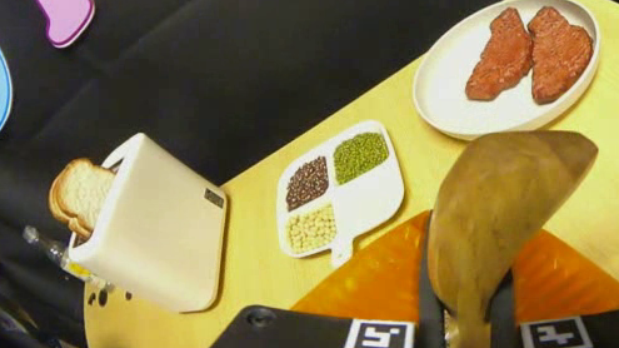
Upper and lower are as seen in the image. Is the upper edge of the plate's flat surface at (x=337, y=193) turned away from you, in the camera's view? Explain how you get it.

Normal (right, down, forward): (-0.66, -0.52, -0.54)
Result: yes

